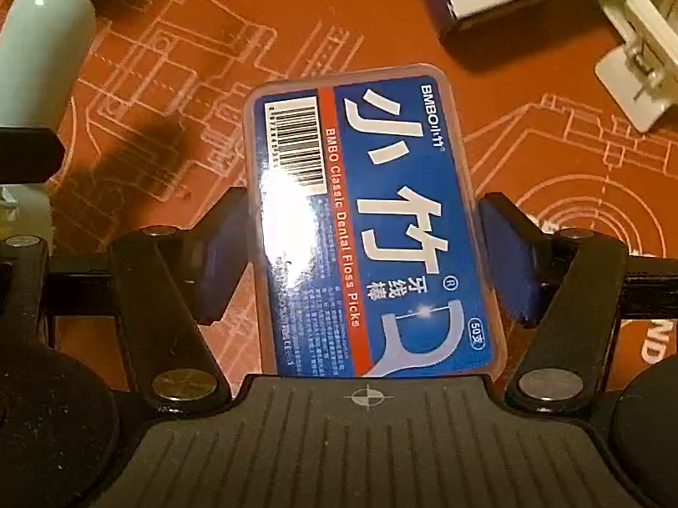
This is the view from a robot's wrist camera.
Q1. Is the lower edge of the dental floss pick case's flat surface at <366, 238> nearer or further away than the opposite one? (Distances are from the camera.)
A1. nearer

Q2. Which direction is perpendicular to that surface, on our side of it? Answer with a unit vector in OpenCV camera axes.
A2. (-0.05, -0.23, -0.97)

